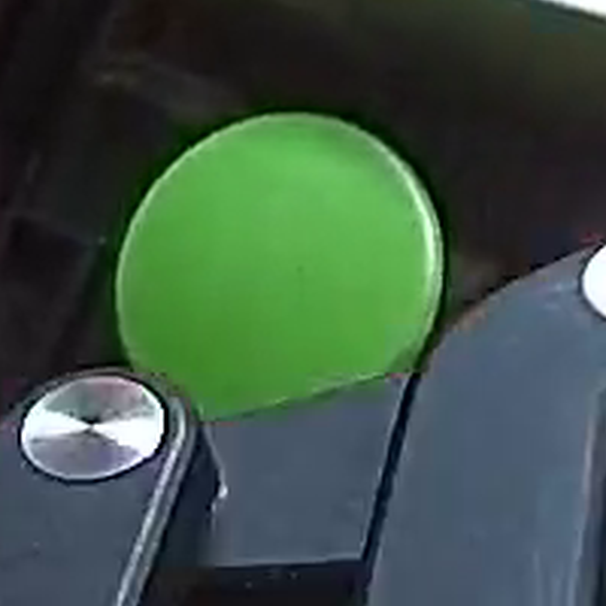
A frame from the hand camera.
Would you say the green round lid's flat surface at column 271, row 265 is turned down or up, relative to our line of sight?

Up

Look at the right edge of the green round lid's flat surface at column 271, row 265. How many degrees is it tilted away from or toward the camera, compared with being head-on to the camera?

28° toward

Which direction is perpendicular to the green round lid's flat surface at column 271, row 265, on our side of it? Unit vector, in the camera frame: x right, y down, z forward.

x=-0.42, y=-0.37, z=-0.83

